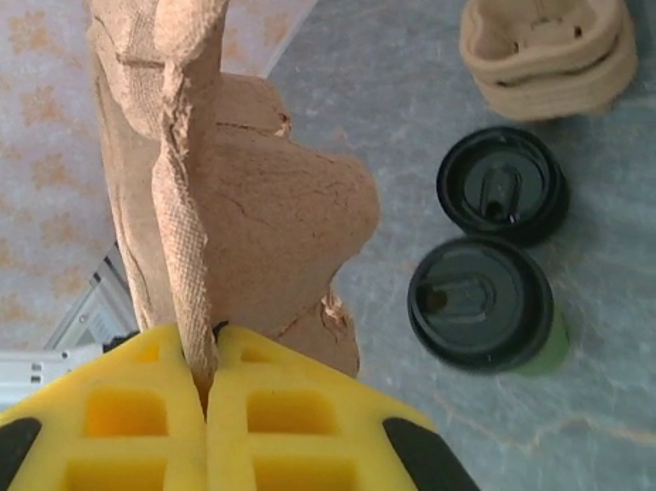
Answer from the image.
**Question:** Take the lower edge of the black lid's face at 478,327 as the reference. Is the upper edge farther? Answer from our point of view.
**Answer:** yep

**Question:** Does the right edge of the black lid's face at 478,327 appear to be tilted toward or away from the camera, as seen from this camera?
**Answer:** toward the camera

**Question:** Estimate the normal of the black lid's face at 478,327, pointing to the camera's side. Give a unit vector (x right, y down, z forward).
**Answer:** (-0.53, -0.31, -0.79)

